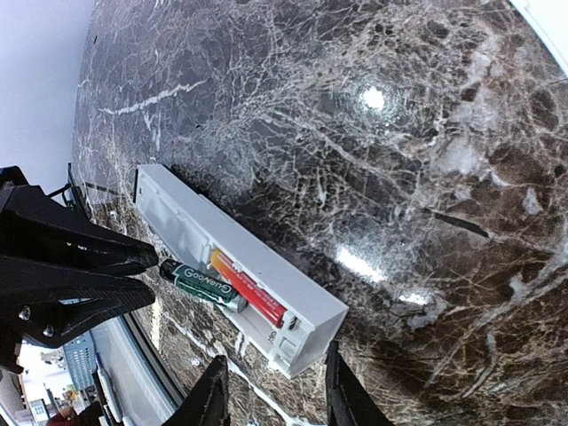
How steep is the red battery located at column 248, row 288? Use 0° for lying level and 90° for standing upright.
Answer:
1 degree
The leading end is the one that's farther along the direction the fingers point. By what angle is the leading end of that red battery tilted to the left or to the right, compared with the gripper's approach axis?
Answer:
43 degrees to the left
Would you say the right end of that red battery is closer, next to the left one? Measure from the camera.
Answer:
Yes
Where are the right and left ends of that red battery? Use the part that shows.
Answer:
column 285, row 321 and column 211, row 254
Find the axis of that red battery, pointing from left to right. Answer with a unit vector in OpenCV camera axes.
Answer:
(0.69, 0.44, -0.58)
